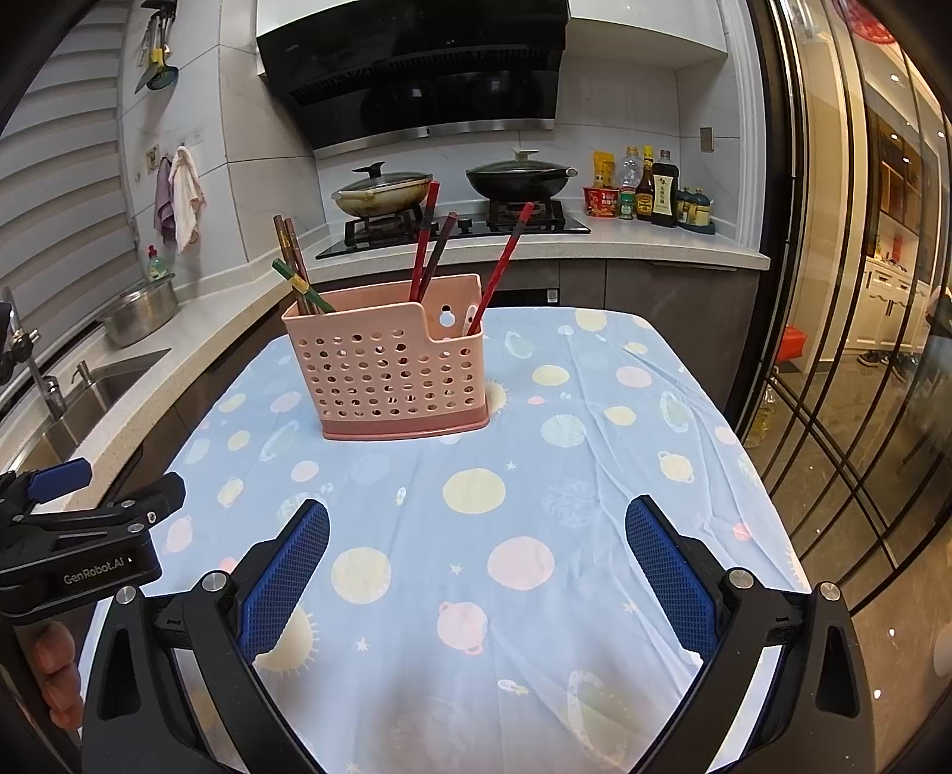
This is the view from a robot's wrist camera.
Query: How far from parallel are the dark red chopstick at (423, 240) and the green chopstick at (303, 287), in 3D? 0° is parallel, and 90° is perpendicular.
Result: 44 deg.
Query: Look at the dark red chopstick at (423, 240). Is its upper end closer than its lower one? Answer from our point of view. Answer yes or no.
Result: Yes.
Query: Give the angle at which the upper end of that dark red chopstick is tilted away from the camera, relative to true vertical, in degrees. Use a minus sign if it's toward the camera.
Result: -5
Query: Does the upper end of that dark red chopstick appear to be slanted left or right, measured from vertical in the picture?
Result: Right.
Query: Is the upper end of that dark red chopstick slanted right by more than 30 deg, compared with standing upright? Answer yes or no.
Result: No.
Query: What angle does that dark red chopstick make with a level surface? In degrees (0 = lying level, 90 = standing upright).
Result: 73 deg.
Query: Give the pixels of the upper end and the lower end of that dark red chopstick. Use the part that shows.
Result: (435, 180) and (412, 301)
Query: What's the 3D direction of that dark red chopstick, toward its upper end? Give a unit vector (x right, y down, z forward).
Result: (0.22, -0.78, -0.58)
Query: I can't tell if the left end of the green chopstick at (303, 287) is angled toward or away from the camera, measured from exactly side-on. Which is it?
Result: Toward.
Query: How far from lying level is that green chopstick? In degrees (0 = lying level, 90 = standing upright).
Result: 59 deg.
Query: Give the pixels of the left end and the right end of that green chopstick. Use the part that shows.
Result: (273, 260) and (332, 314)
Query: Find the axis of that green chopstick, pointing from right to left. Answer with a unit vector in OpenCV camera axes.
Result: (-0.44, -0.48, -0.76)
